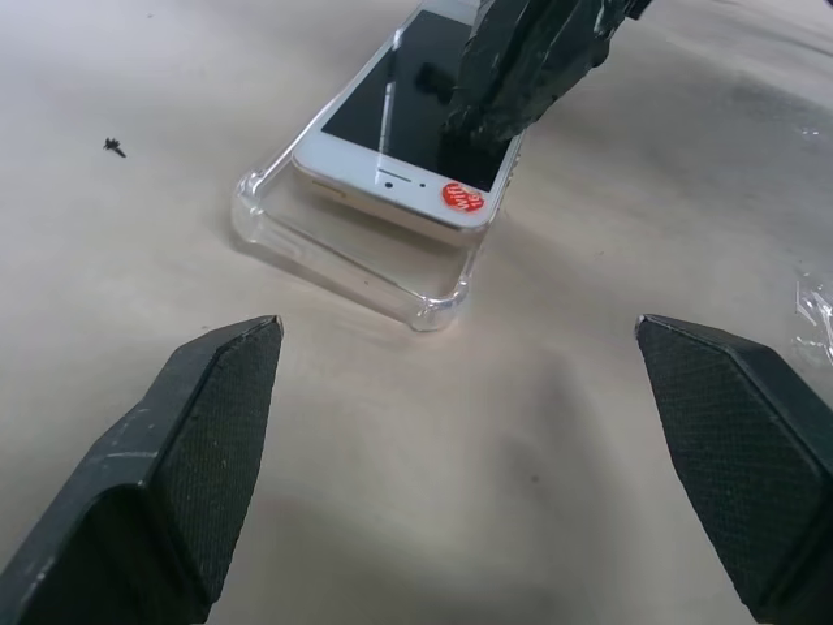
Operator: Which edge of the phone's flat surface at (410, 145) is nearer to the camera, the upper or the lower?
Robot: The lower edge
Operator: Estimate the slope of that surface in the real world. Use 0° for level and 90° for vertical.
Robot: 3 degrees
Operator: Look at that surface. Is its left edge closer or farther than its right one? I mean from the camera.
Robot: Closer
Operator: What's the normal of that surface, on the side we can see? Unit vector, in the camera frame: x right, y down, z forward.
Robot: [0.14, -0.57, -0.81]
